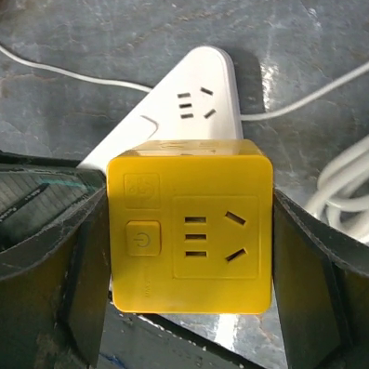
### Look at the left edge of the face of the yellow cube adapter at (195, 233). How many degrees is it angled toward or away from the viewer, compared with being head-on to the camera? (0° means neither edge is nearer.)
4° away from the viewer

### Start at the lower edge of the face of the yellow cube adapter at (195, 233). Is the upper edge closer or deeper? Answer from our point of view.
closer

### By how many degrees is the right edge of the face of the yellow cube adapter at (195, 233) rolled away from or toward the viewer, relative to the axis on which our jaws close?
4° toward the viewer

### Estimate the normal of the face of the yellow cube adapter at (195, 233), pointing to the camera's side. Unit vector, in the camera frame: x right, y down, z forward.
x=-0.10, y=0.15, z=-0.98

